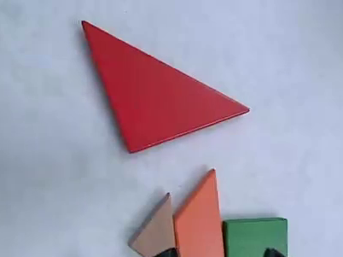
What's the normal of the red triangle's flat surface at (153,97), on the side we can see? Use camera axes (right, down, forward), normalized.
[0.13, -0.18, -0.98]
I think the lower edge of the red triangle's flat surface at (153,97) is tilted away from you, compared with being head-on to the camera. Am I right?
No
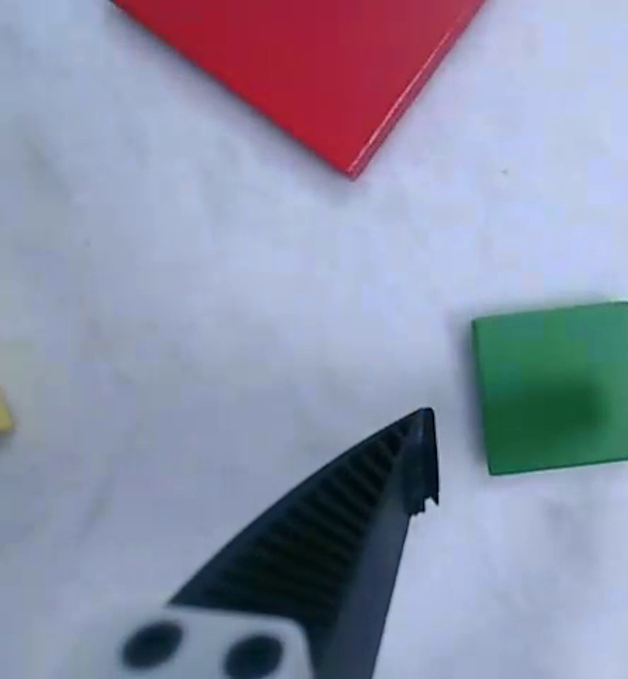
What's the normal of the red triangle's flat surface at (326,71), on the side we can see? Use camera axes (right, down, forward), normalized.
[-0.27, 0.06, -0.96]
